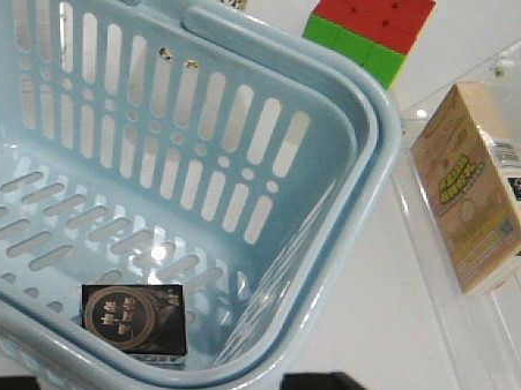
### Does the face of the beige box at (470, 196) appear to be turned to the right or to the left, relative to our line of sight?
Left

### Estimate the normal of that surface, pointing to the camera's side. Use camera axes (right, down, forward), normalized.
(-0.95, -0.03, -0.30)

